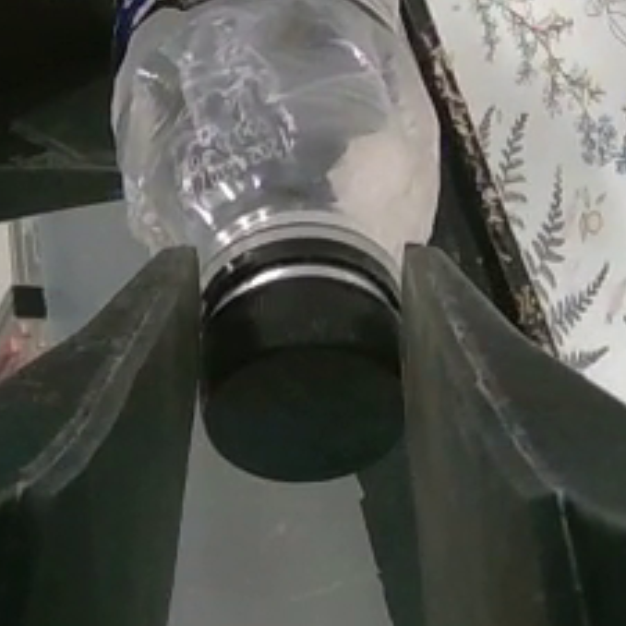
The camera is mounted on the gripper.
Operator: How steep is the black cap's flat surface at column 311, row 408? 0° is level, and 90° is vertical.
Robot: 69°.
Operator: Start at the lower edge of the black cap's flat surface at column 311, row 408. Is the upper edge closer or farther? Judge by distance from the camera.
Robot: Closer.
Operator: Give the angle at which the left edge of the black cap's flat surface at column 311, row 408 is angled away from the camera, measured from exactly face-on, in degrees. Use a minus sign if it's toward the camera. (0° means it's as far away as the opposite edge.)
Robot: 0
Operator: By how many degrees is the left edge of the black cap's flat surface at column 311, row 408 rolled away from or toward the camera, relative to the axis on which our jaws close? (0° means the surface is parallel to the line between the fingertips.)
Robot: 0°.
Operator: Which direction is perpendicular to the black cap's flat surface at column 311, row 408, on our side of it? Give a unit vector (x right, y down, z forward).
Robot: (0.00, 0.67, -0.75)
